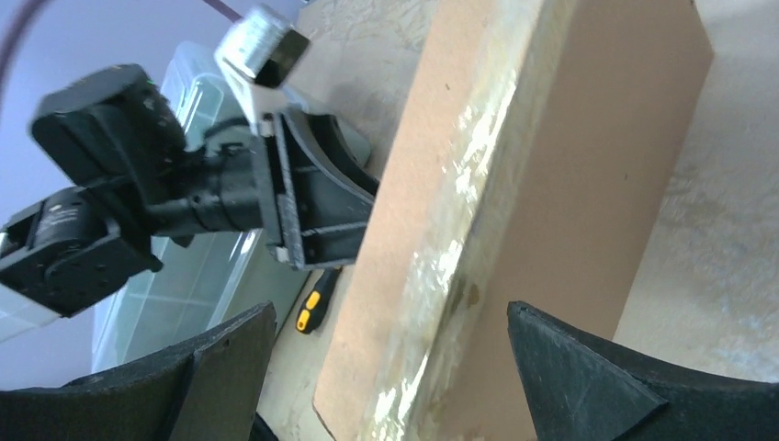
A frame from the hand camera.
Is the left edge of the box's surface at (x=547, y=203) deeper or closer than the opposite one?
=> closer
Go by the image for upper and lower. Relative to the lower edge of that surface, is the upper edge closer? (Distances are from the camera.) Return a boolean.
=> true
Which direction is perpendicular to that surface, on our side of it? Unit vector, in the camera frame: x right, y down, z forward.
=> (0.62, 0.23, -0.75)
